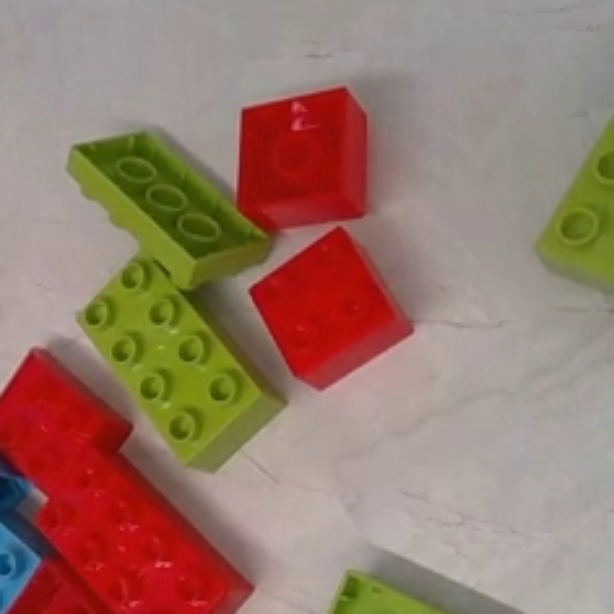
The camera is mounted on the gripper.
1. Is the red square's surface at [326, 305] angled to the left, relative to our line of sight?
yes
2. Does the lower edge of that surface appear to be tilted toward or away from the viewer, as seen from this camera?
toward
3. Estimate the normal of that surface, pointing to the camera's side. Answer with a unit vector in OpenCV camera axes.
x=-0.34, y=-0.24, z=-0.91
